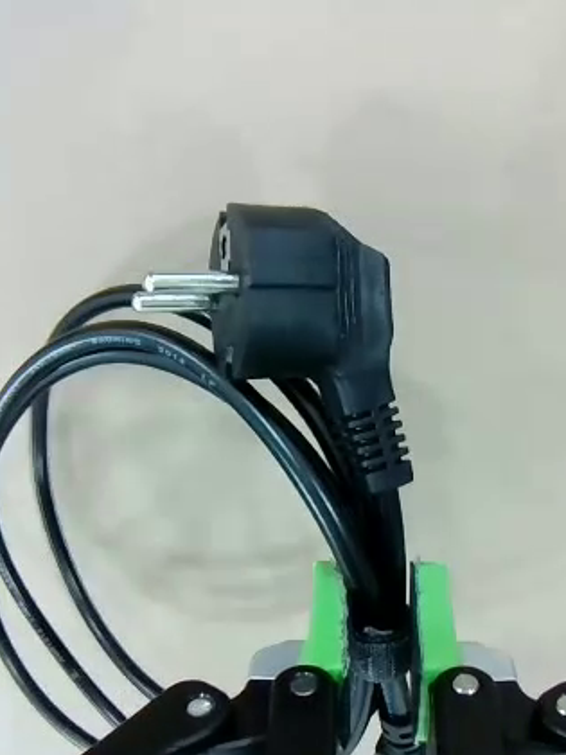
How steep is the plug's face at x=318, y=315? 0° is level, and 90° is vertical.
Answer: 23°
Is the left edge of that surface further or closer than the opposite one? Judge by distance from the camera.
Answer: Closer
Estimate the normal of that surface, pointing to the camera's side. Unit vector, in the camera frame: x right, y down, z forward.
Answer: x=0.26, y=0.15, z=-0.95
